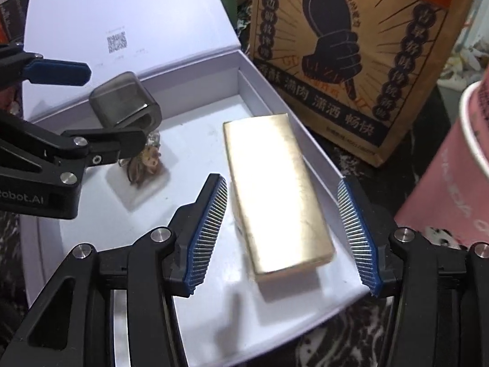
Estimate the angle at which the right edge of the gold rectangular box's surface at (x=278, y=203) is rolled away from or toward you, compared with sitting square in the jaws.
Away from me by 2°
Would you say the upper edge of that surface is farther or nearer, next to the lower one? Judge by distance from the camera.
Farther
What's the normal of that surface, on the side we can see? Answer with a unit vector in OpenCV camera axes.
(-0.07, -0.46, -0.89)
